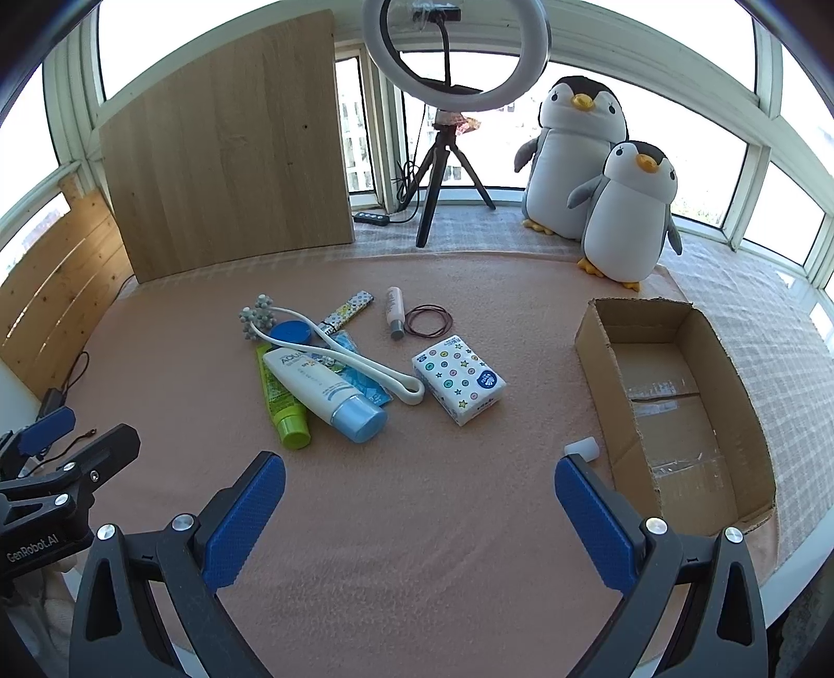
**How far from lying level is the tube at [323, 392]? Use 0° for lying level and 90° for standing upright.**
1 degree

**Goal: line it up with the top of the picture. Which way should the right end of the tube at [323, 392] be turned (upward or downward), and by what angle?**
turn it up by 38 degrees

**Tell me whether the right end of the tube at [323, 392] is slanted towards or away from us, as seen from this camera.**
towards

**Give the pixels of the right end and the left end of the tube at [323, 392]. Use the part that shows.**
[378, 433] and [269, 348]

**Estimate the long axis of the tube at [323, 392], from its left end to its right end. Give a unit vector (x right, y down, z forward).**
(0.80, 0.42, -0.43)

